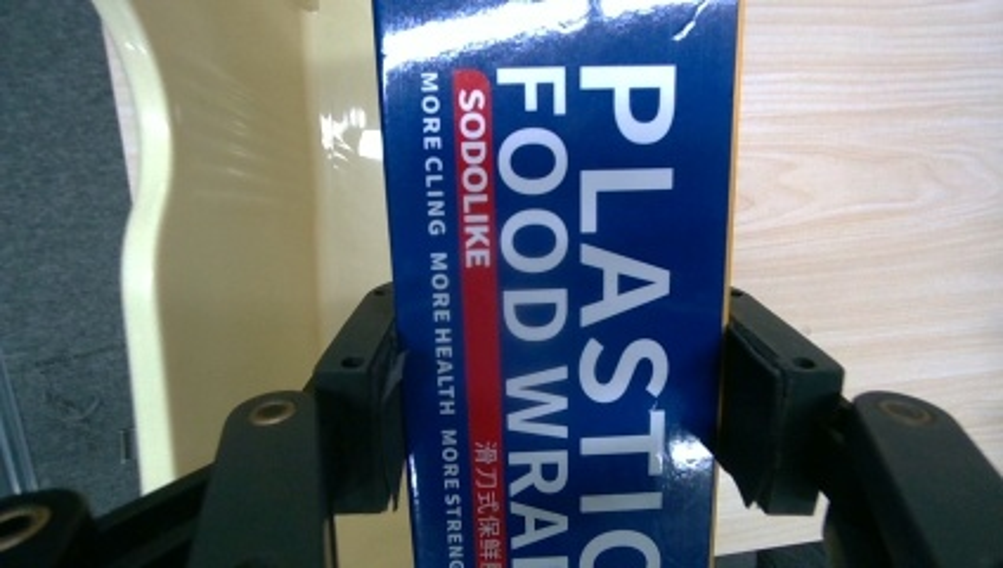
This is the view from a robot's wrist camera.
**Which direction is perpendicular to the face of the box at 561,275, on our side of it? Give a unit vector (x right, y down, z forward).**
[0.04, 0.18, -0.98]

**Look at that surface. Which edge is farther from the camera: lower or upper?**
lower

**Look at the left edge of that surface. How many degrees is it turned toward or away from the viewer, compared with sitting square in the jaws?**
toward by 2 degrees

